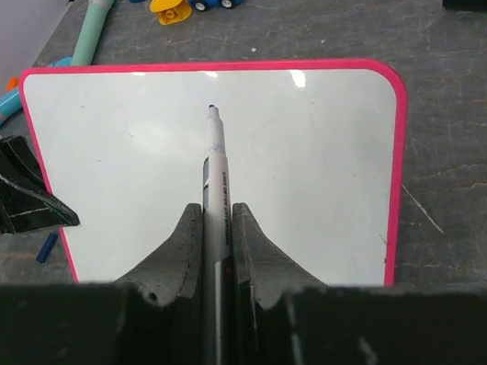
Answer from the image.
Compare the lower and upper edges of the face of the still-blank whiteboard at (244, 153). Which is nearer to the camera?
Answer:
the upper edge
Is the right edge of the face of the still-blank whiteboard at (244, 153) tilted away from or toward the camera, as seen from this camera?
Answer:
toward the camera
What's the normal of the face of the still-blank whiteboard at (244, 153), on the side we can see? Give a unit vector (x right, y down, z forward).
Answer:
x=-0.42, y=0.41, z=-0.81
